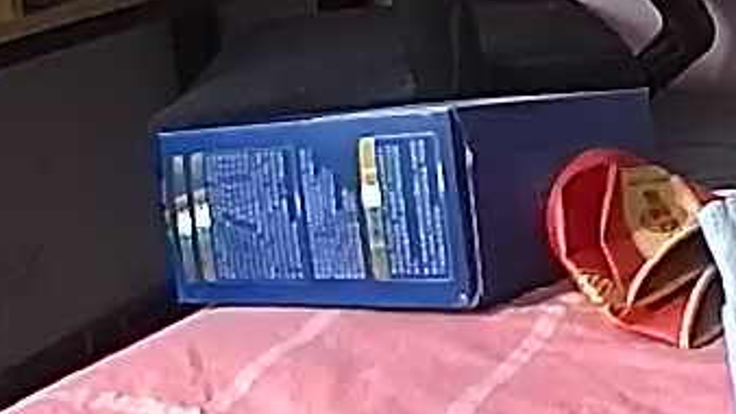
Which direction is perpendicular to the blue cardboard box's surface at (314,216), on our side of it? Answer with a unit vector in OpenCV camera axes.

[-0.67, 0.16, -0.72]

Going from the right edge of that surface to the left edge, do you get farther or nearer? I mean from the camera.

Farther

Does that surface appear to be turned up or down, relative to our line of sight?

Down

